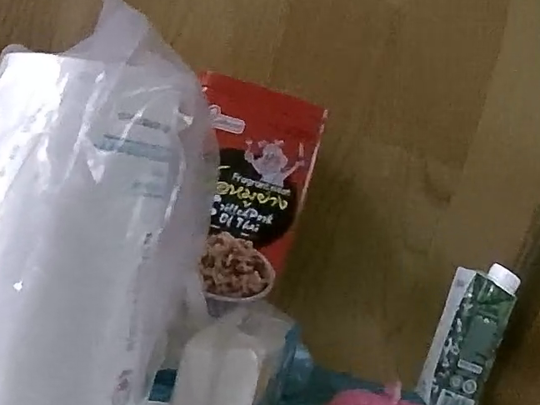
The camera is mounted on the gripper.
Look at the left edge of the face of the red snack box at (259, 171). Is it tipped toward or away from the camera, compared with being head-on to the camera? Toward
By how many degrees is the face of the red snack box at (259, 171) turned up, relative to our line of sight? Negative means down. 0
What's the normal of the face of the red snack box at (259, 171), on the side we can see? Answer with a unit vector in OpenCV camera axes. [0.23, 0.04, -0.97]
